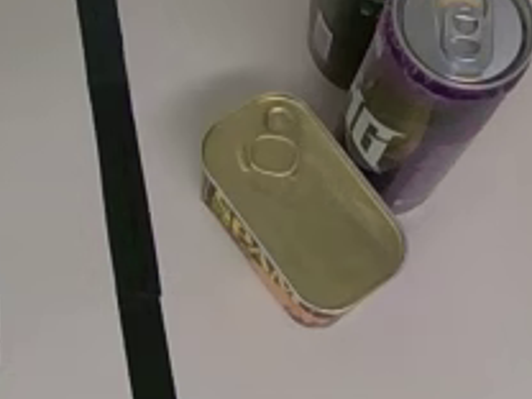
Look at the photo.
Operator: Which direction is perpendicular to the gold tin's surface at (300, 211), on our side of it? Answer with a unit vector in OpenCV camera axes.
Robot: [0.06, -0.30, -0.95]
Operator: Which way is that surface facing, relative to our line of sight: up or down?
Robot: Up
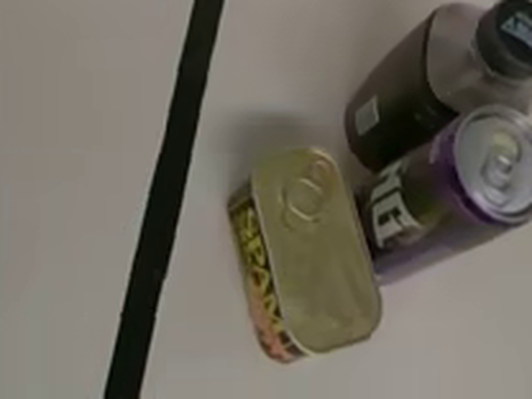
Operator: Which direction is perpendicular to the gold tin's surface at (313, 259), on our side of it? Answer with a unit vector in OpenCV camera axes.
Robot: [0.30, -0.25, -0.92]
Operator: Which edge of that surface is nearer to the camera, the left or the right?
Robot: Left
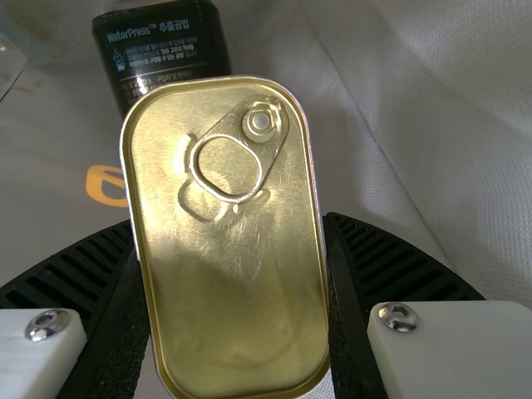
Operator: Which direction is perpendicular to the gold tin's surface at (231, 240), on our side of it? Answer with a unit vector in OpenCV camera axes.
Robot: [0.07, 0.03, -1.00]
